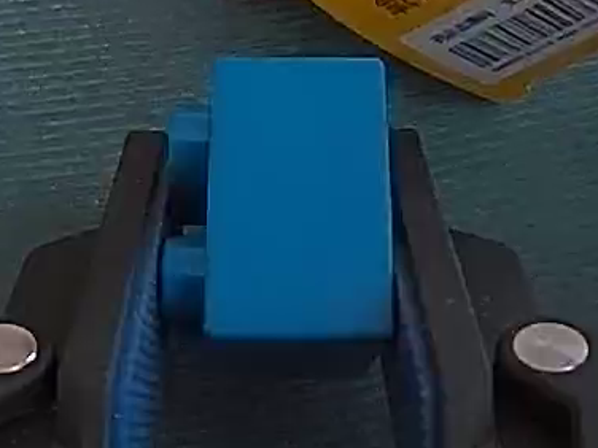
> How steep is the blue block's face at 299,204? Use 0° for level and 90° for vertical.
6 degrees
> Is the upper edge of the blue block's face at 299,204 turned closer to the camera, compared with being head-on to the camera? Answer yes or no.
no
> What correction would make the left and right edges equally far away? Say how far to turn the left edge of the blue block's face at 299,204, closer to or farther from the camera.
turn it 4 degrees farther from the camera
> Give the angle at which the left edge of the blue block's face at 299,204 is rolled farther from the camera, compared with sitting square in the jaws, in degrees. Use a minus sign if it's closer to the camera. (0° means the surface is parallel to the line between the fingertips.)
-1
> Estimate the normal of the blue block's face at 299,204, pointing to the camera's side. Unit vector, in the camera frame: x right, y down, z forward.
(0.06, -0.28, -0.96)
